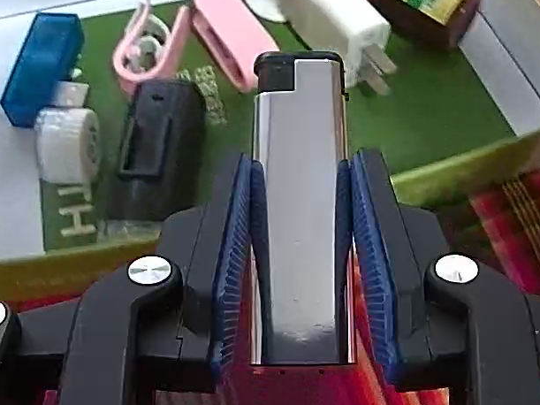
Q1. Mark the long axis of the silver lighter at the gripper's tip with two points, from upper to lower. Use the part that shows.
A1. (298, 53) and (301, 367)

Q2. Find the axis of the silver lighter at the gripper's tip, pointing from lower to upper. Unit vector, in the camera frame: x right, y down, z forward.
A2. x=0.02, y=-0.96, z=0.30

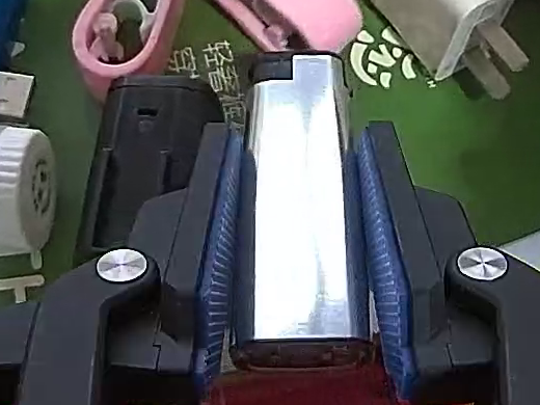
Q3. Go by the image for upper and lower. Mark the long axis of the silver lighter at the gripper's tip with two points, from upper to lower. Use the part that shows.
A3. (290, 53) and (306, 368)

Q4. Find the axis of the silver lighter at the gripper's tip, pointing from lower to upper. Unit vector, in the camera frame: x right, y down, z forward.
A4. x=-0.01, y=-0.81, z=0.59

